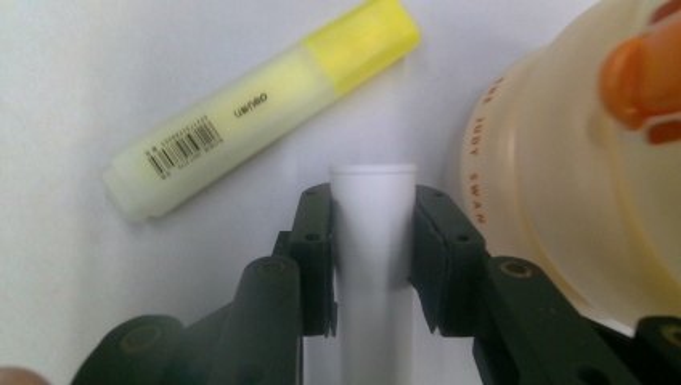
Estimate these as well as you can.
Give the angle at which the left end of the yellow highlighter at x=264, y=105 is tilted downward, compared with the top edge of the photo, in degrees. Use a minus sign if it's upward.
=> 32
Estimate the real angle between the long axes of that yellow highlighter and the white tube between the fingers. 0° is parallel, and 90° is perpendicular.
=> 60 deg
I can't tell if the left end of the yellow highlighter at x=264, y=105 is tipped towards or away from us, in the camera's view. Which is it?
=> towards us
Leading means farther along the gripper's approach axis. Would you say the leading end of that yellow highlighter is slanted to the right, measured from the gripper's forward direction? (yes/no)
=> yes
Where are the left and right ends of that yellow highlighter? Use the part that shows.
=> x=112, y=202 and x=410, y=13
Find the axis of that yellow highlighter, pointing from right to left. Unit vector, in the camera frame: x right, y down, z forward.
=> x=-0.80, y=0.57, z=-0.16
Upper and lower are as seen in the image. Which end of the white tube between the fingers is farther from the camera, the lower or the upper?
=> the lower end
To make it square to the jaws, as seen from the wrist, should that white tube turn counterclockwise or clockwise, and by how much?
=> turn it clockwise by 4 deg
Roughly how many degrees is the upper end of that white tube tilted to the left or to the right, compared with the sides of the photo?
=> to the left by 3 deg
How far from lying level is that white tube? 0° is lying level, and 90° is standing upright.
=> 13 deg
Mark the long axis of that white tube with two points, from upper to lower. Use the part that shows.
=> x=368, y=165 and x=379, y=384
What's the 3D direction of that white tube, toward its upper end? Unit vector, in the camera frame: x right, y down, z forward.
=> x=-0.06, y=-0.99, z=-0.14
